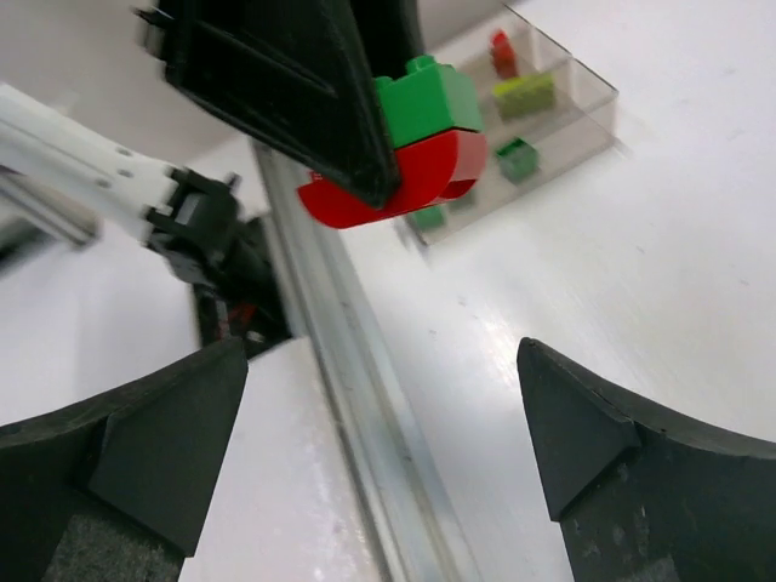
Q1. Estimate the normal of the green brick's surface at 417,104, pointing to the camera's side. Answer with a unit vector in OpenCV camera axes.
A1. [-0.39, 0.21, -0.90]

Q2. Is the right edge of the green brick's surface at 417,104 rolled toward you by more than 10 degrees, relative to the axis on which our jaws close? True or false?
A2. true

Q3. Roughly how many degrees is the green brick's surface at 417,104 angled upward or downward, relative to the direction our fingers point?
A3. 37 degrees upward

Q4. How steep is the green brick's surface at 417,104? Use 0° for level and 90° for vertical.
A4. 43 degrees

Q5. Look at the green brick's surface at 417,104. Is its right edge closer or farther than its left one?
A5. closer

